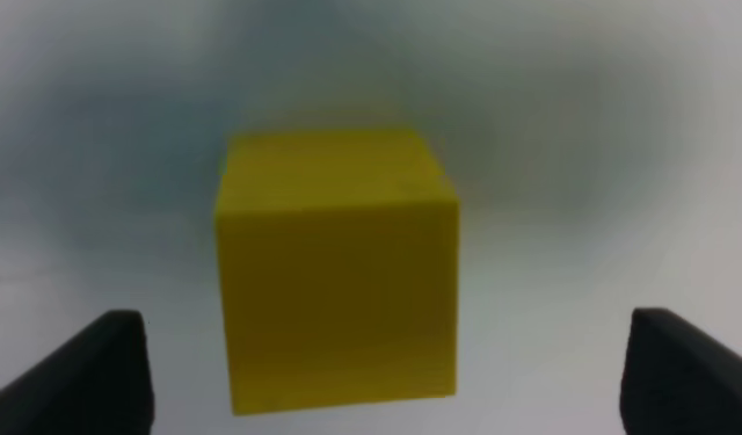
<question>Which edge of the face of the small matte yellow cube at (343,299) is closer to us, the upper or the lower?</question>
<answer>Upper.</answer>
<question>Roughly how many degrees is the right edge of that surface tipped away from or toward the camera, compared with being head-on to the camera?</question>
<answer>Away by 5°.</answer>
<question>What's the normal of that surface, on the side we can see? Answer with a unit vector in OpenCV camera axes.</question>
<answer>(0.11, 0.41, -0.91)</answer>
